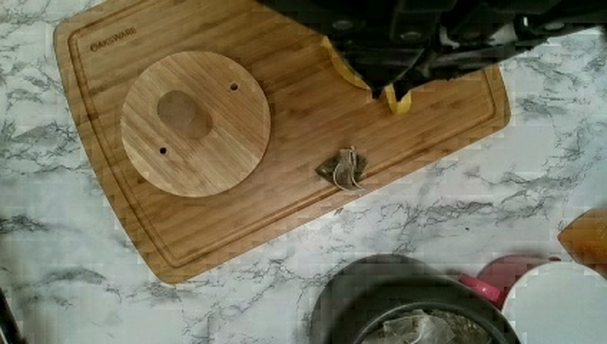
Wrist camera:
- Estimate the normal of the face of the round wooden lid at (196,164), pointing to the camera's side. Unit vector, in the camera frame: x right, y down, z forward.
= x=0.00, y=-0.07, z=-1.00
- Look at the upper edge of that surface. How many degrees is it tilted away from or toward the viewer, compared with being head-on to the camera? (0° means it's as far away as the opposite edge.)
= 5 degrees away.
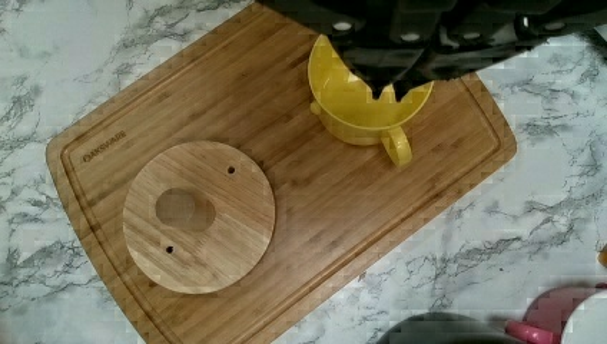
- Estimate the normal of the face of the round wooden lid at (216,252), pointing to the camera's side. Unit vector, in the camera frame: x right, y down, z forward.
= x=-0.05, y=-0.20, z=-0.98
